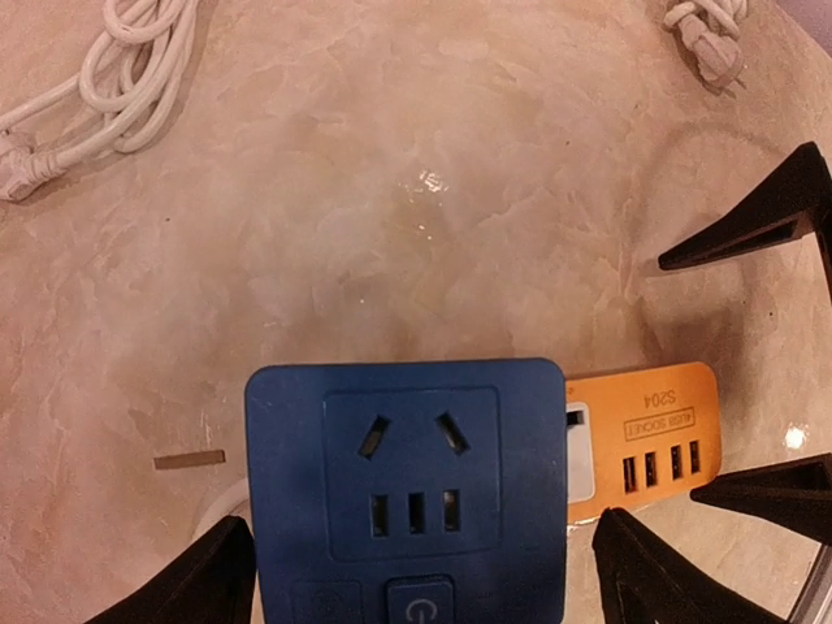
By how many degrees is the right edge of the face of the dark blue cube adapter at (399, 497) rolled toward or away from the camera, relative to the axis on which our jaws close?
Away from the camera by 9°.
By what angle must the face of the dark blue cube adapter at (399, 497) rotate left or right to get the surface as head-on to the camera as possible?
Turn it left by 6°.
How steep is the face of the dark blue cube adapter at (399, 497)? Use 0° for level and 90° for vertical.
4°.
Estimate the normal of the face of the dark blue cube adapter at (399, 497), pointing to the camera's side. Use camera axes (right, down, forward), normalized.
[0.14, -0.11, -0.98]
